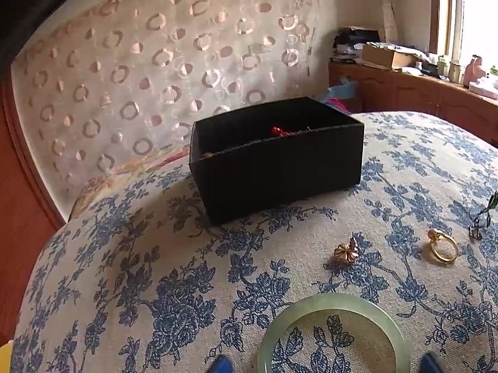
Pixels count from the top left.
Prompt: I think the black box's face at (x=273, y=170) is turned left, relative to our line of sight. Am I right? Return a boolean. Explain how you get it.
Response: Normal (right, down, forward): x=0.19, y=0.47, z=-0.86
Result: False

